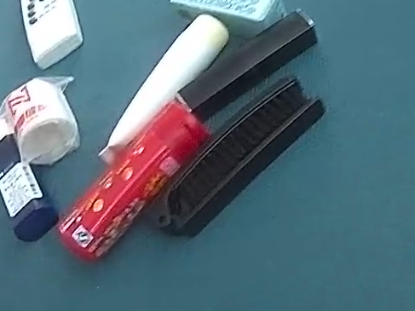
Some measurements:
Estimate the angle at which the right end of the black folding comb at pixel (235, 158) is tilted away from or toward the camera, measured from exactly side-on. Away by 4 degrees.
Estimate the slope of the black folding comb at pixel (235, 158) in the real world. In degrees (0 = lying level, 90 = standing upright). 0 degrees.
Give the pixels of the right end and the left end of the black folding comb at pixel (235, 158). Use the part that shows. (309, 87) and (163, 230)
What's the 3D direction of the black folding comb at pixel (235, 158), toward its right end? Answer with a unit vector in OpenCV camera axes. (0.71, -0.70, 0.03)
